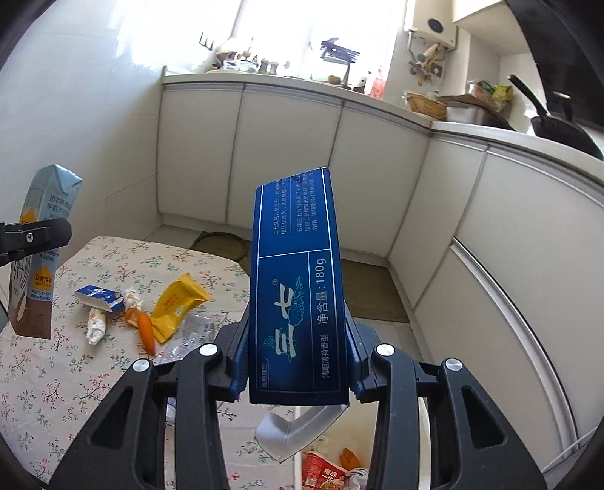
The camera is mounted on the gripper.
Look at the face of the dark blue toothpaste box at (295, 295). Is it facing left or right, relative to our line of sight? left
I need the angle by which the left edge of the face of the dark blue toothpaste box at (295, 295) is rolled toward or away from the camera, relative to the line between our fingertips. away by 15°
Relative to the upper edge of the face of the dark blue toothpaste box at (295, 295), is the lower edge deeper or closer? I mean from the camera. closer
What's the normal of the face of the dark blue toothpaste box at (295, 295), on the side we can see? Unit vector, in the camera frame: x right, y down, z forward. (-0.23, -0.37, -0.90)
